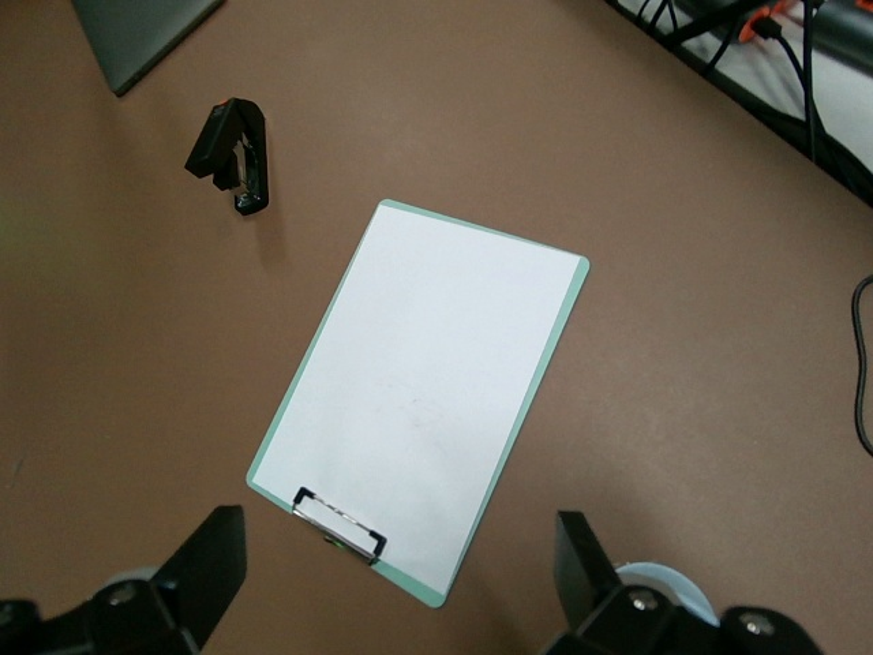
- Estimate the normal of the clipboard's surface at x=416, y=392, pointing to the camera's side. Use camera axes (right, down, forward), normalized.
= [-0.35, -0.28, -0.89]
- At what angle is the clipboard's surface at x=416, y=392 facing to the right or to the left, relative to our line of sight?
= 23° left
